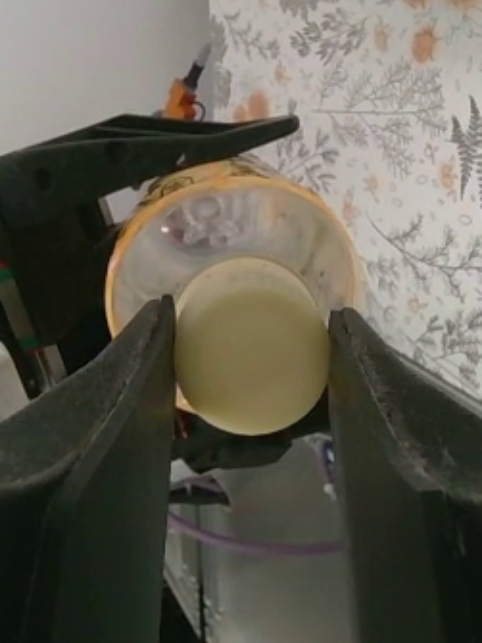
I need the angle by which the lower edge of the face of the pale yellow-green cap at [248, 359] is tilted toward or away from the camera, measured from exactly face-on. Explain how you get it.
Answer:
Normal (right, down, forward): (-0.01, 0.44, -0.90)
Result: 29 deg away
